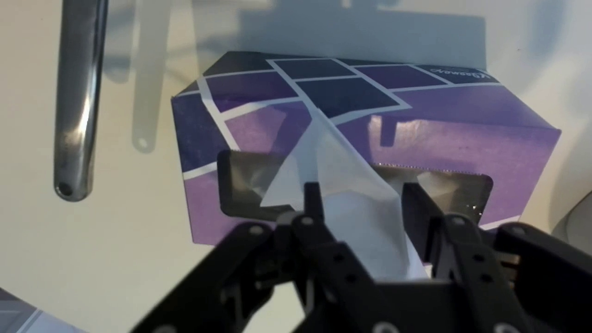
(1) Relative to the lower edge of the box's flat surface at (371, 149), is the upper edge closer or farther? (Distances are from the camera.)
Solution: Closer
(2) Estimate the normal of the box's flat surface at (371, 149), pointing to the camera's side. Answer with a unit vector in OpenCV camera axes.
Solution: x=-0.11, y=0.49, z=-0.87
